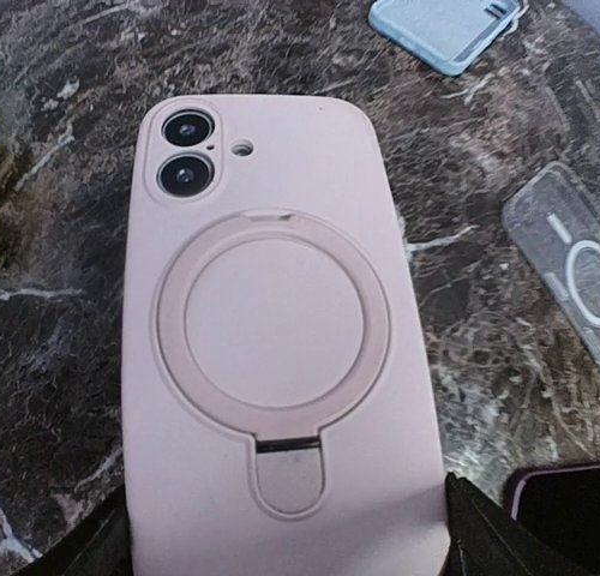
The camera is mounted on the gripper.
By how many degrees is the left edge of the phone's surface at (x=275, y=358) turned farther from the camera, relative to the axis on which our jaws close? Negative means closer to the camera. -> -6
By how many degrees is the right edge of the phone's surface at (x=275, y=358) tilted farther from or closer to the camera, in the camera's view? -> 4° farther from the camera.
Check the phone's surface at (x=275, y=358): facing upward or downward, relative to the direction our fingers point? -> Upward.
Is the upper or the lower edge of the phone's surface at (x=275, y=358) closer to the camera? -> The lower edge.
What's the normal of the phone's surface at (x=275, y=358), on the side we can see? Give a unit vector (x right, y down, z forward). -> (0.12, -0.35, -0.93)
